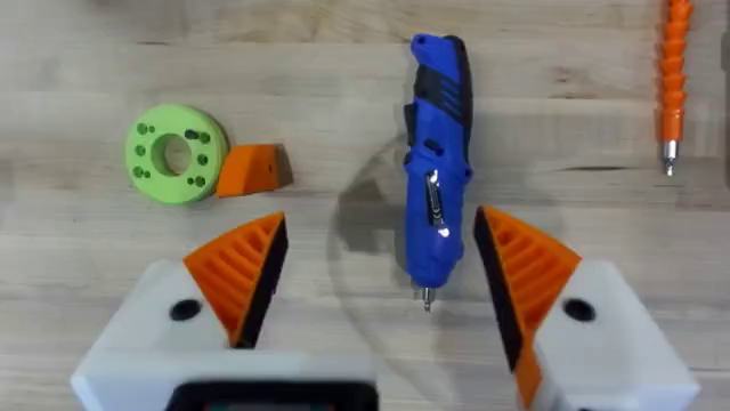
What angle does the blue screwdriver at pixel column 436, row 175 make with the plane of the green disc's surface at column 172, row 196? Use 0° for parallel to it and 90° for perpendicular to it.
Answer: 3 degrees
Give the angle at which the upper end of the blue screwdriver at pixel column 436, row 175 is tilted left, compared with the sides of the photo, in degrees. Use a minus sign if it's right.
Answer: -3
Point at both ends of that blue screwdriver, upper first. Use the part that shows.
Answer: column 444, row 34 and column 428, row 311
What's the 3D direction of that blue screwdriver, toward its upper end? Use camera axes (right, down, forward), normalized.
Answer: [0.05, -1.00, -0.05]
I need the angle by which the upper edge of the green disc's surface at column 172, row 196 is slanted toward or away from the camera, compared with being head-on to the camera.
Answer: toward the camera by 5 degrees
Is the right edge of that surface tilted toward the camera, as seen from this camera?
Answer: yes
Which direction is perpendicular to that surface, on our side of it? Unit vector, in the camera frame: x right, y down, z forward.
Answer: [-0.10, 0.10, -0.99]
